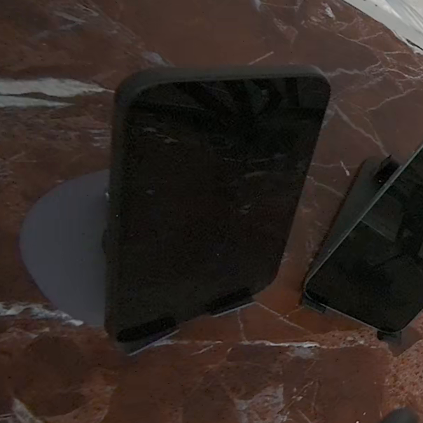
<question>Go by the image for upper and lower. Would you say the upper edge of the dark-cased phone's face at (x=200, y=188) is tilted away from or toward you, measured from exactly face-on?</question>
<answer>toward me</answer>
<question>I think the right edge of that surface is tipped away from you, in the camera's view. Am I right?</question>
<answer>yes</answer>
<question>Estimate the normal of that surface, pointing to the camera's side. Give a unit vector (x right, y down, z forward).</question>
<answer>(0.37, 0.72, -0.59)</answer>
